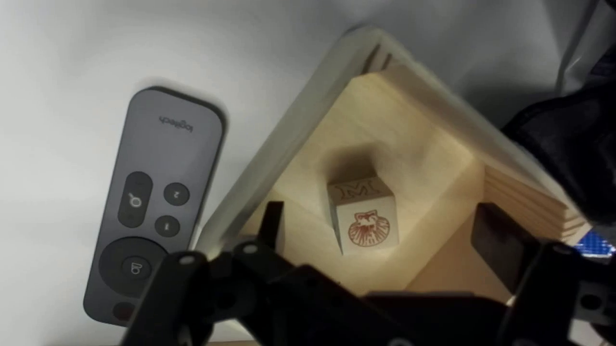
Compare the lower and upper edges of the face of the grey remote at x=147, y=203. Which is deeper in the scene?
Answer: The lower edge
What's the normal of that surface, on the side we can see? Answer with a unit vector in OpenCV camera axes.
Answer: [0.11, 0.30, -0.95]
